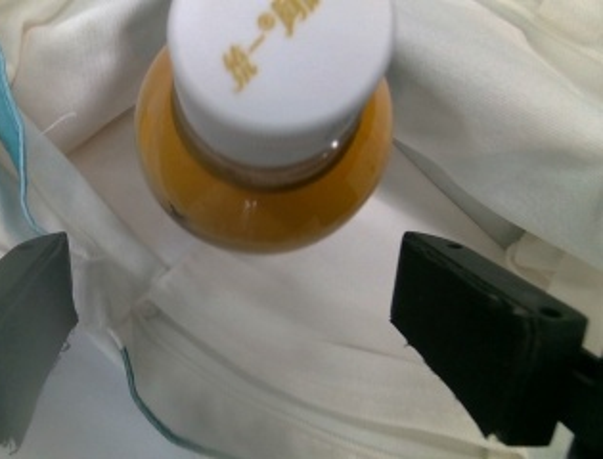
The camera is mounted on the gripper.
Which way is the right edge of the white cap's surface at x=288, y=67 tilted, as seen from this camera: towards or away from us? Away
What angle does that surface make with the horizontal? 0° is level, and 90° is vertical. 3 degrees
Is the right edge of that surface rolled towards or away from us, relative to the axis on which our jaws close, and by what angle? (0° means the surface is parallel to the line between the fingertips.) 4 degrees towards
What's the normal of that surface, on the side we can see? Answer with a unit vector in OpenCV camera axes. x=0.18, y=0.02, z=-0.98
